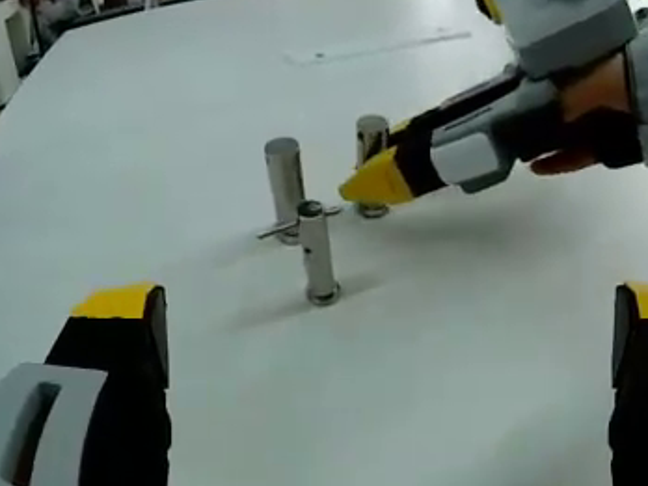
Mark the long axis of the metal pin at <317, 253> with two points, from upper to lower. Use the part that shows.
<310, 201> and <324, 304>
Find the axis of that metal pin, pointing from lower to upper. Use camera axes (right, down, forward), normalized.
[-0.07, -0.69, -0.72]
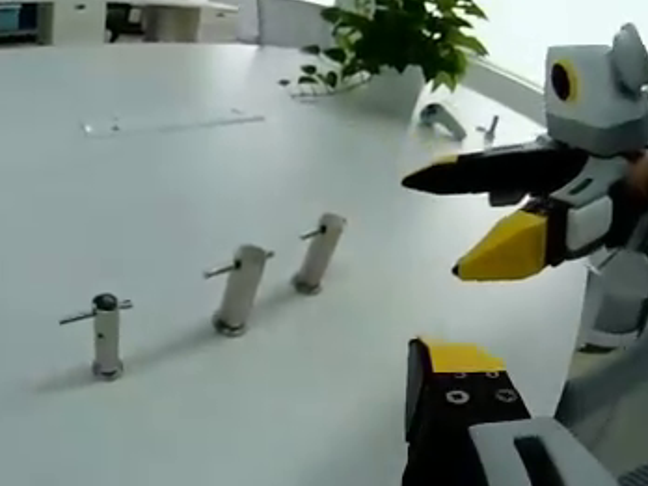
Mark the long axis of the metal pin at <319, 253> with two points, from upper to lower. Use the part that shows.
<335, 213> and <302, 293>
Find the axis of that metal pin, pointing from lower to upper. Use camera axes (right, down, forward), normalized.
[0.33, -0.80, -0.50]
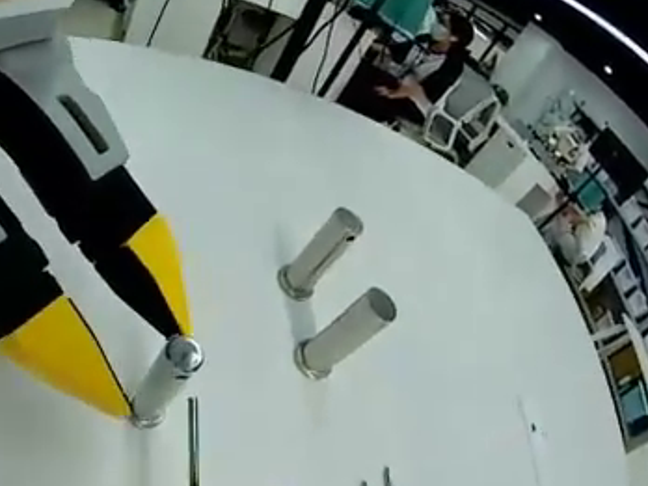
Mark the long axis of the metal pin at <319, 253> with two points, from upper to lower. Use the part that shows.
<353, 214> and <285, 292>
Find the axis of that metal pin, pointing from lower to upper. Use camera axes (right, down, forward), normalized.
[0.55, -0.63, -0.55]
